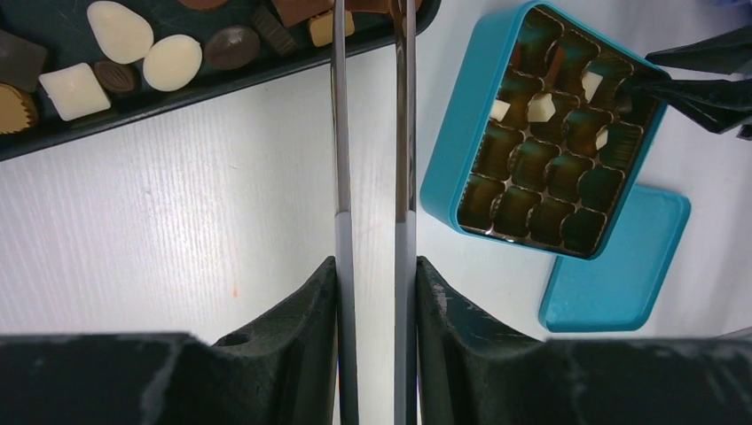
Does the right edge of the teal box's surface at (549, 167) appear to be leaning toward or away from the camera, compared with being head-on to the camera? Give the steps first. Normal (right, down, forward): x=0.30, y=0.20, z=-0.93
Result: away from the camera
